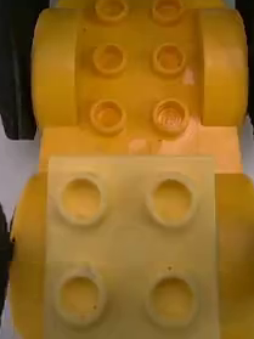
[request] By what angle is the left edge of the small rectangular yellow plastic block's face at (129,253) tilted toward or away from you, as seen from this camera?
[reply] 4° away
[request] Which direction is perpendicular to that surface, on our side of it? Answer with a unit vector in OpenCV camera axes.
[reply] [-0.08, -0.07, -0.99]
